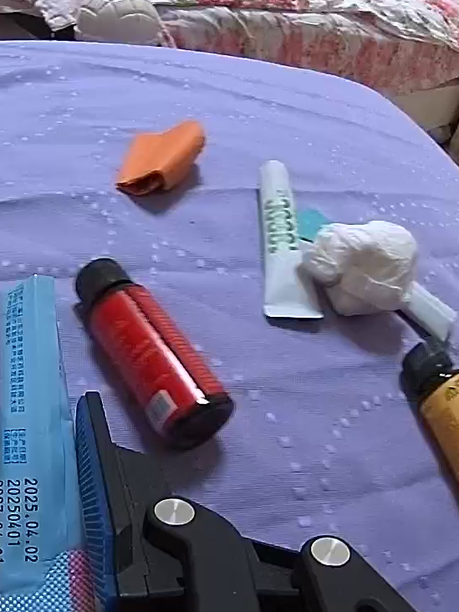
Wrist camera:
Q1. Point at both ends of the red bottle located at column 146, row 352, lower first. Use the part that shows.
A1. column 205, row 441 and column 85, row 264

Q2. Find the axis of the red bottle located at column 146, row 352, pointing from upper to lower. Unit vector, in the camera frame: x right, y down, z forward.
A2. x=0.57, y=0.64, z=-0.52

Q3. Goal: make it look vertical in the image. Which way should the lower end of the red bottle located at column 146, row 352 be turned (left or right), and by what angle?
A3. turn it 34° left

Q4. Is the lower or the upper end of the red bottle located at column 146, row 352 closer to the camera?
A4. the lower end

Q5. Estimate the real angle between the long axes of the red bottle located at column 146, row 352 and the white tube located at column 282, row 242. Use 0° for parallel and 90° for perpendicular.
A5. 35°

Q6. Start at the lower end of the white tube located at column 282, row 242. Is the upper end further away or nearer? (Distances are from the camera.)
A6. further away

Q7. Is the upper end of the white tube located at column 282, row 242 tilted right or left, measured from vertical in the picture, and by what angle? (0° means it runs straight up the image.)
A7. 7° left

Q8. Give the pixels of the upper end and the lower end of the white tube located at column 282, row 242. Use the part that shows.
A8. column 270, row 161 and column 290, row 325

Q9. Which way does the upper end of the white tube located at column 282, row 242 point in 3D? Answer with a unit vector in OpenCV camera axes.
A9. x=-0.01, y=-0.83, z=0.56

